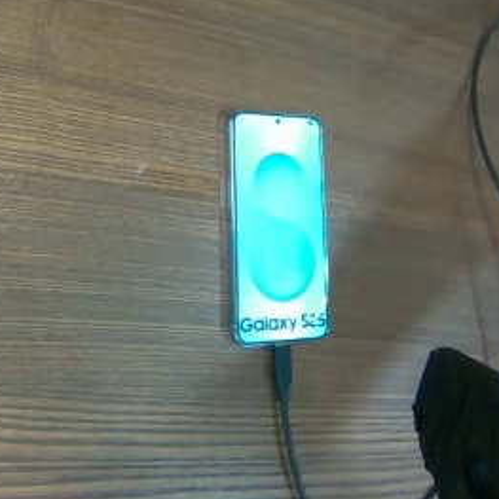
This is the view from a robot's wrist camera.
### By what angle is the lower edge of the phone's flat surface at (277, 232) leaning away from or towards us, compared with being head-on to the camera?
1° towards us.

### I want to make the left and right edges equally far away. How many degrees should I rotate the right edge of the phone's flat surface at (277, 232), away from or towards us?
Turn it 34° towards us.

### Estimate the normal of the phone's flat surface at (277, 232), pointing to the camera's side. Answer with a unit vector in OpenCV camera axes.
(0.52, 0.01, -0.86)

